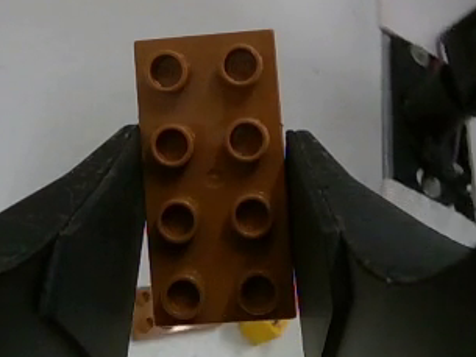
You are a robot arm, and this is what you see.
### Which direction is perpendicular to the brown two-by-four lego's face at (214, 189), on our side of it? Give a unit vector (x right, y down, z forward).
x=-0.05, y=0.09, z=-0.99

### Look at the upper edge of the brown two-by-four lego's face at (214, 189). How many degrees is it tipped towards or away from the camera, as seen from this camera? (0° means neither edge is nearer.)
towards by 6°

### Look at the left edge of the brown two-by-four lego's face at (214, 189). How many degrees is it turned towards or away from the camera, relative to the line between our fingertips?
away by 3°

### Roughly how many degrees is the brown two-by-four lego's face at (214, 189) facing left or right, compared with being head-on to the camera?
left by 5°

